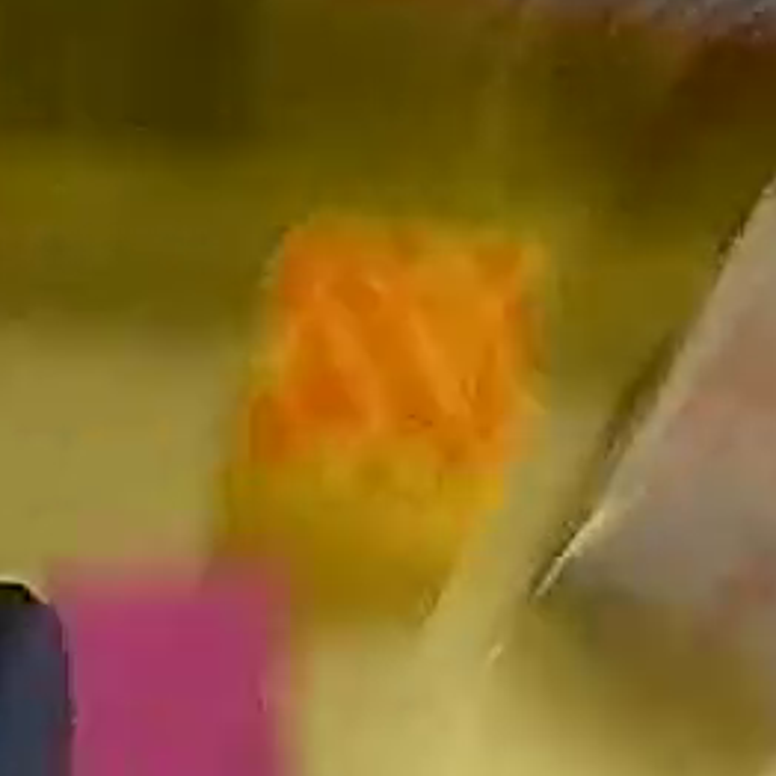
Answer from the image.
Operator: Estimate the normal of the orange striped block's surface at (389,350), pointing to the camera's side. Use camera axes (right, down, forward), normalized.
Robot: (0.13, -0.35, -0.93)
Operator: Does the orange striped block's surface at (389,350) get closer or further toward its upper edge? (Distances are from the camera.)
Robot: Further
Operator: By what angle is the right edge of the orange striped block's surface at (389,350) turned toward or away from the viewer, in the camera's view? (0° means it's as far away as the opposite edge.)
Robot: 8 degrees away
